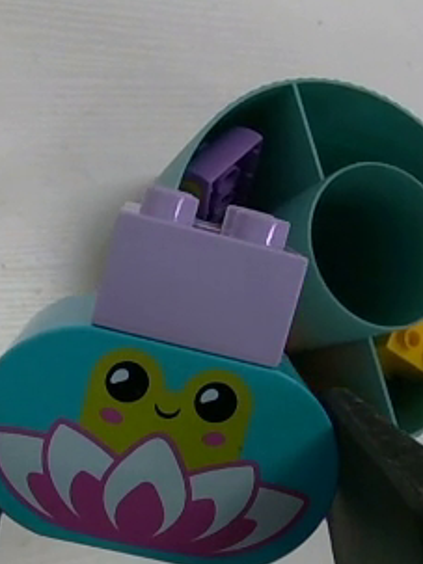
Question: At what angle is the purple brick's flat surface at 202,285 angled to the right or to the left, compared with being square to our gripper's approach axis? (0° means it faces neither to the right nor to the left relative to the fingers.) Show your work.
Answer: Normal (right, down, forward): x=0.07, y=0.17, z=-0.98
Fingers: x=-0.02, y=-0.74, z=0.67
Result: to the right by 3 deg

